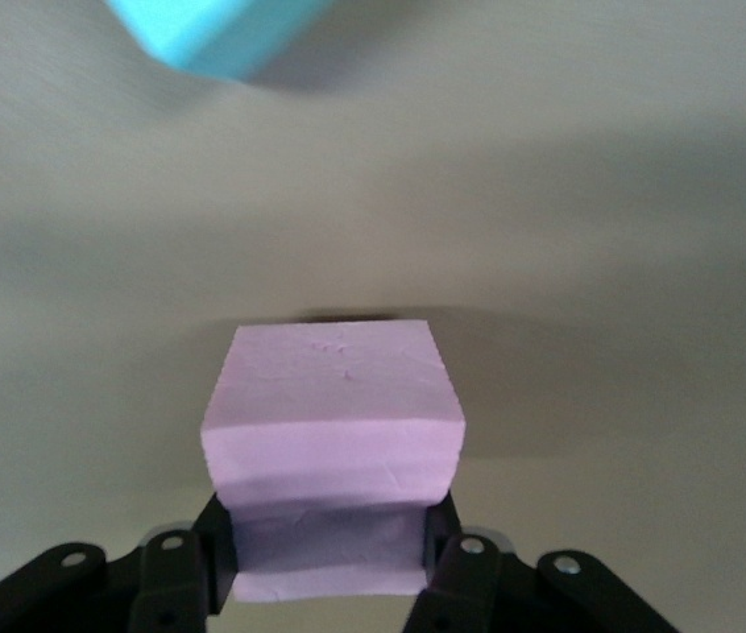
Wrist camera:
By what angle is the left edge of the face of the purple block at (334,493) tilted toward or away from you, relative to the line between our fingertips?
toward by 3°

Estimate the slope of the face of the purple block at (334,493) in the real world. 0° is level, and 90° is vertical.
6°

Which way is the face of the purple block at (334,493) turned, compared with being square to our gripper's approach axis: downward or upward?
down

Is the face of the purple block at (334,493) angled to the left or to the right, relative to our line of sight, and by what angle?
0°

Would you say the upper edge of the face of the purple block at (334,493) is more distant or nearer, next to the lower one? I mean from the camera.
nearer

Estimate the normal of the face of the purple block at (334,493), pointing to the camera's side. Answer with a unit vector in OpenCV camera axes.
x=0.06, y=0.40, z=-0.91

